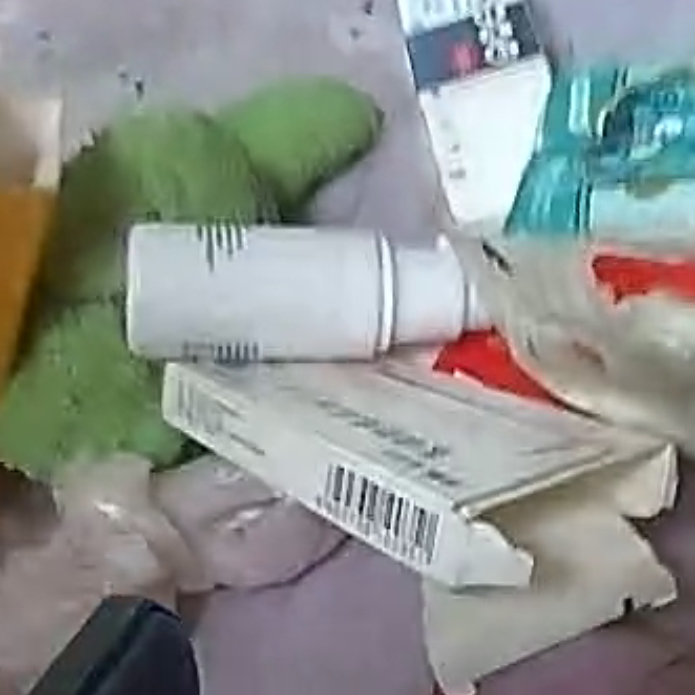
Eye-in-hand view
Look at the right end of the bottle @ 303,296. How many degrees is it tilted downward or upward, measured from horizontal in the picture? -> 0 degrees
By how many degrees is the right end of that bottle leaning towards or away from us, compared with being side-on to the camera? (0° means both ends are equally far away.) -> Away from us by 9 degrees
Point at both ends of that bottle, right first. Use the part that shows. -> 481,297 and 126,294
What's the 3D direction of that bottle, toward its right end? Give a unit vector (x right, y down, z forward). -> x=0.98, y=-0.01, z=0.18
